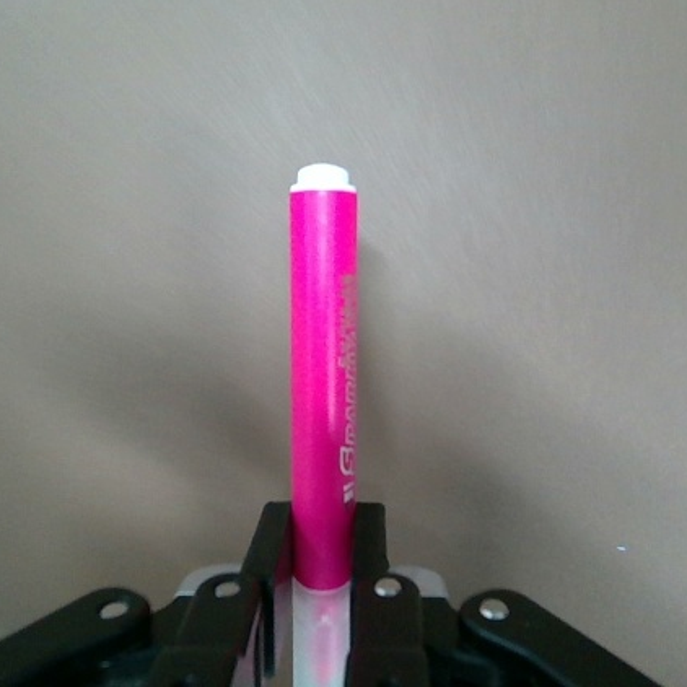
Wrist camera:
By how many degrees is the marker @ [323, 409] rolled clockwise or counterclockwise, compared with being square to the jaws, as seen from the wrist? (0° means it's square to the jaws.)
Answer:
2 degrees clockwise
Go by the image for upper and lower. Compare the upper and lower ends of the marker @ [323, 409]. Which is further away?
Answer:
lower
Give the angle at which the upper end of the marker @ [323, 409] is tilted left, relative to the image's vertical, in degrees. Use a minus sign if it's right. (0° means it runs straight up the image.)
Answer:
-1
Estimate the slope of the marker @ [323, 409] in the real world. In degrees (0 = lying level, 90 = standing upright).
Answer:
5 degrees
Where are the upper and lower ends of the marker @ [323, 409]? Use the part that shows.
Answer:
[327, 165] and [319, 685]
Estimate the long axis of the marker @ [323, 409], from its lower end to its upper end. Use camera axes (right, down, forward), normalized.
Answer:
(0.02, -0.98, -0.18)
